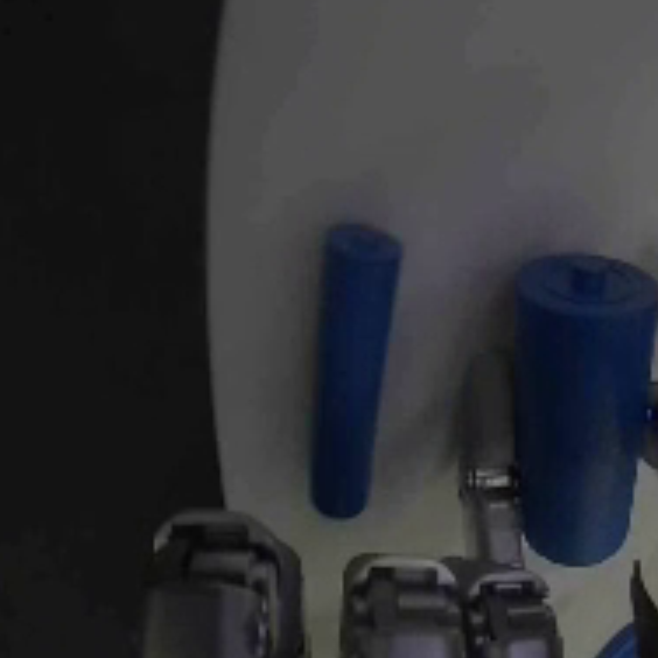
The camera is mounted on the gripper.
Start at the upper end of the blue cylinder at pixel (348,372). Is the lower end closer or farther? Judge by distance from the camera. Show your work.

Ends: lower (339,517); upper (366,227)
Axis, upper to lower (right, down, forward): [-0.08, 0.89, 0.44]
Result: farther

